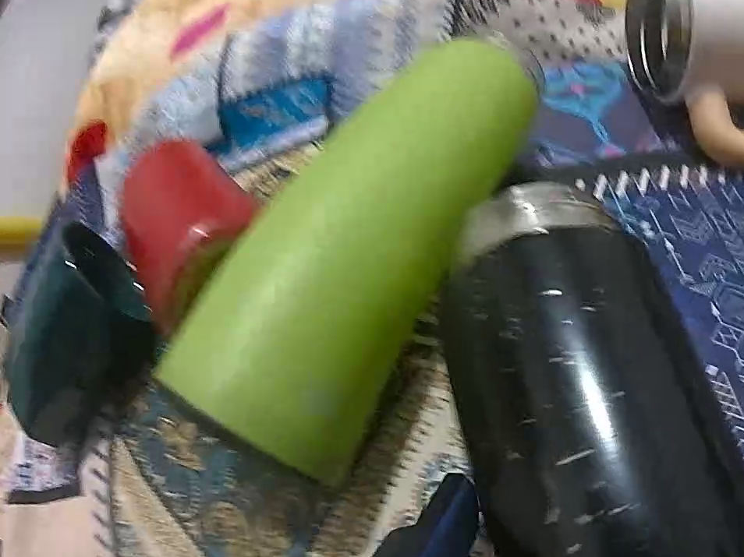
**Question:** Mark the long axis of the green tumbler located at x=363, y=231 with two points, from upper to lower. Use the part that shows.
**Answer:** x=517, y=44 and x=250, y=444

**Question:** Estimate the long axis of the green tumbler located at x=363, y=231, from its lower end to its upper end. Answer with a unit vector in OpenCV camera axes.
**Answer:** (0.47, -0.78, 0.40)

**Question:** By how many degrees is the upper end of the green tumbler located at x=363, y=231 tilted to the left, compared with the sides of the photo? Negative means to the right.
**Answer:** -34

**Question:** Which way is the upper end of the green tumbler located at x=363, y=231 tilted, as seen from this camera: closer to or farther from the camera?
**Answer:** farther

